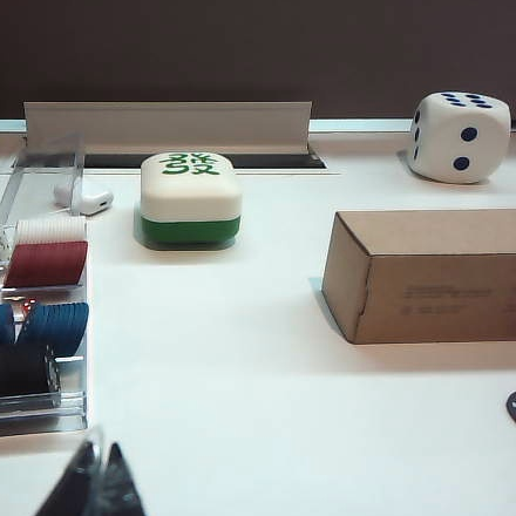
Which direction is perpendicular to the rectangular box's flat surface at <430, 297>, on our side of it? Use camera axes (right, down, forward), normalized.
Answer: [0.20, 0.48, -0.85]
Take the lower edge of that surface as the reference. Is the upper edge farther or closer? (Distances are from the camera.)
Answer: Closer
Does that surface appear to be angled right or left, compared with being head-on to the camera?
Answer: Right
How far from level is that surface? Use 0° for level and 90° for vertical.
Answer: 88 degrees
